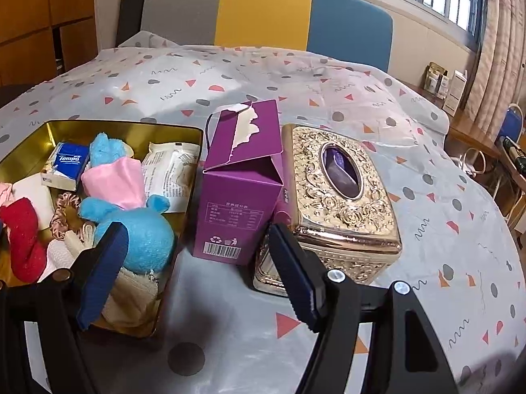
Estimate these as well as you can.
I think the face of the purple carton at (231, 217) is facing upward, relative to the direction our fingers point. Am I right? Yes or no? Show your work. Normal (right, down, forward): [0.03, 0.69, -0.72]
Fingers: [-0.25, -0.40, 0.88]
Result: no
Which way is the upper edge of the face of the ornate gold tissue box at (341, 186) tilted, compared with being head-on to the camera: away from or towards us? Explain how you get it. Normal (right, down, forward): [0.23, -0.68, -0.70]
Result: away
